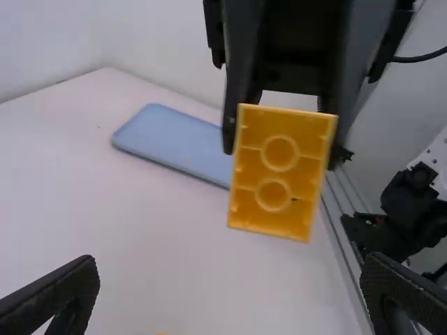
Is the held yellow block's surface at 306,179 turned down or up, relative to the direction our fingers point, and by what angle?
6 degrees up
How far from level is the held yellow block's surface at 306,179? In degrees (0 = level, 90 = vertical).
84 degrees
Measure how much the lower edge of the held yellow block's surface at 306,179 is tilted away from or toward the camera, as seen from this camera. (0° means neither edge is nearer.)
22 degrees away from the camera
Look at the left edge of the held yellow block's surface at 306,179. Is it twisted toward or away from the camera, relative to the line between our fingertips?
away from the camera
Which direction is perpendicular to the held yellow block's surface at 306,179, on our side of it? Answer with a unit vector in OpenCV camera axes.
[-0.20, 0.34, -0.92]
